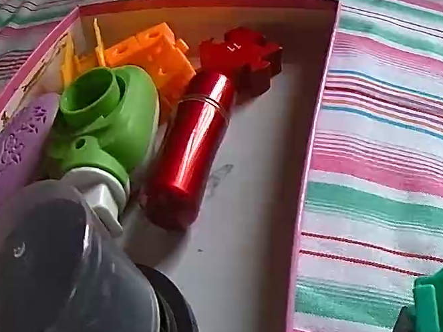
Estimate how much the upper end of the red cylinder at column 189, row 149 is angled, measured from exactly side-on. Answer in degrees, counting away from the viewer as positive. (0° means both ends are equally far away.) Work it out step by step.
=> Ends: upper column 219, row 72; lower column 166, row 229
Axis, lower to upper (right, down, forward): (0.22, -0.80, 0.56)
Result: 36
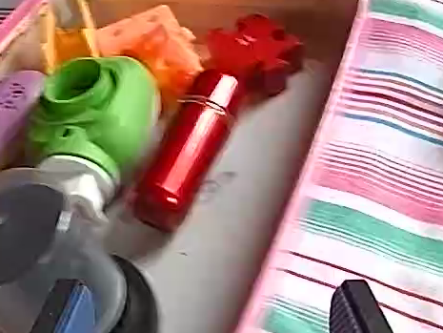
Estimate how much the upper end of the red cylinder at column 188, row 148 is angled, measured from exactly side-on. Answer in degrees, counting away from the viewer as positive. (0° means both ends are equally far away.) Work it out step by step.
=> Ends: upper column 226, row 72; lower column 150, row 225
Axis, lower to upper (right, down, forward): (0.35, -0.77, 0.53)
Result: 33
